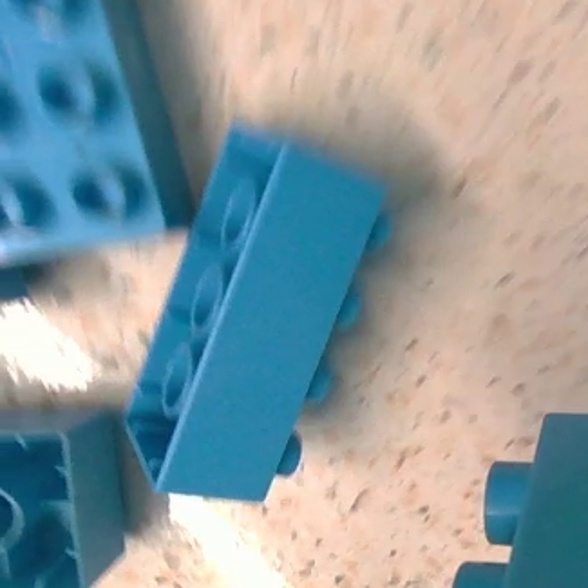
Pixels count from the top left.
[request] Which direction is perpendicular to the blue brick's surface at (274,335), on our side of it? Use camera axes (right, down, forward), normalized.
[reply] (0.30, 0.25, -0.92)
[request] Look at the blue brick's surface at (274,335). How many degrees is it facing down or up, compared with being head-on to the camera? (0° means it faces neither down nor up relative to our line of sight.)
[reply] Down by 18 degrees
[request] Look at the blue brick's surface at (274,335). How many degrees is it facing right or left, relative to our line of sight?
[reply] Right by 17 degrees
